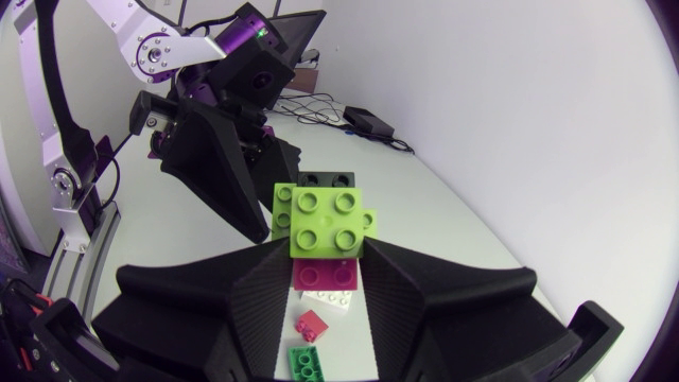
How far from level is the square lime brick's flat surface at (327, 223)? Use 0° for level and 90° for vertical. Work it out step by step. Normal (right, down, forward): [0.03, -0.21, -0.98]
Up: [0.27, -0.80, -0.53]
Result: 46 degrees
